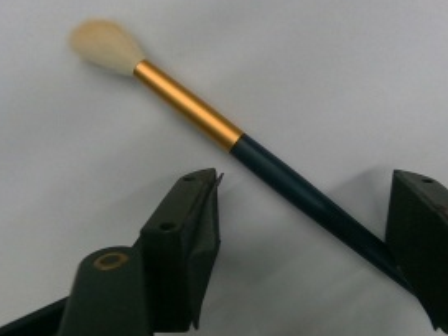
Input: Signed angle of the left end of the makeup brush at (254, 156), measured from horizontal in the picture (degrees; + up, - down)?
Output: 38
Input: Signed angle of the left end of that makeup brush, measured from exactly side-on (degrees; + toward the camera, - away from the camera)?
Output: -5
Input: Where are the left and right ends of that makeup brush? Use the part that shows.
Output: (81, 20) and (412, 280)
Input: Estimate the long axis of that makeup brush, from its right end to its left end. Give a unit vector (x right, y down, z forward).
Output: x=-0.78, y=-0.62, z=0.11
